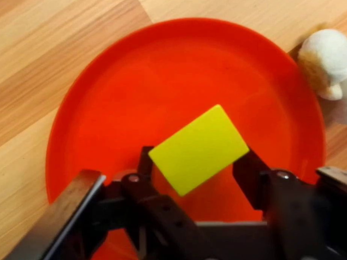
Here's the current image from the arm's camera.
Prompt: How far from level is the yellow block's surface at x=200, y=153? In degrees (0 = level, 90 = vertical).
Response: 9°

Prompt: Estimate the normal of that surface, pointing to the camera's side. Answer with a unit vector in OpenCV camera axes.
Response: x=0.06, y=0.05, z=-1.00

